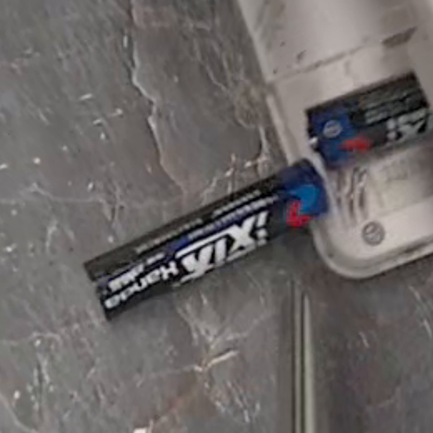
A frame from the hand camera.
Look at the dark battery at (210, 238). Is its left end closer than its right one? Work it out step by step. Ends: left (93, 292); right (324, 185)
Axis, right to left (right, down, forward): [-0.90, 0.39, -0.21]
Result: Yep
